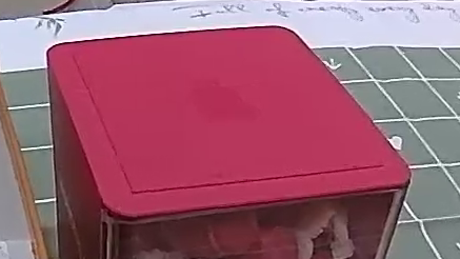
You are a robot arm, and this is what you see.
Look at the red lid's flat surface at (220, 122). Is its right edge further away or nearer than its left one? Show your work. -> Normal (right, down, forward): [0.11, -0.82, -0.55]
Result: Further away
